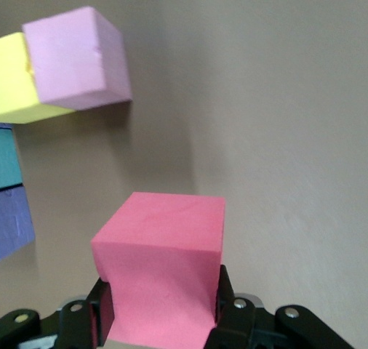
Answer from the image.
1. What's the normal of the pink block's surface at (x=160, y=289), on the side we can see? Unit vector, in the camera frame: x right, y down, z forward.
(-0.14, 0.30, -0.94)
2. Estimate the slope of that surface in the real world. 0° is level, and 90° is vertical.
10°
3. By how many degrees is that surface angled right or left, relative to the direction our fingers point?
9° left
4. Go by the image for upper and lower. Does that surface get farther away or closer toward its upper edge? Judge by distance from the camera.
closer
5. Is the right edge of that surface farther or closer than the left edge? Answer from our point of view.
closer
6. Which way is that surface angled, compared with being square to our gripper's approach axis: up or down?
down
